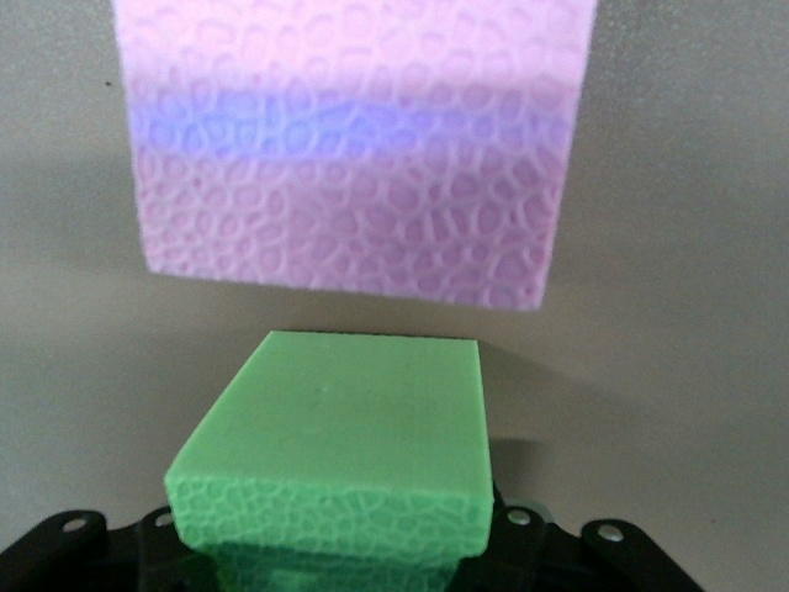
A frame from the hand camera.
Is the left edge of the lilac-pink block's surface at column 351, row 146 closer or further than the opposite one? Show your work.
Normal (right, down, forward): [-0.09, 0.35, -0.93]
Result: Further
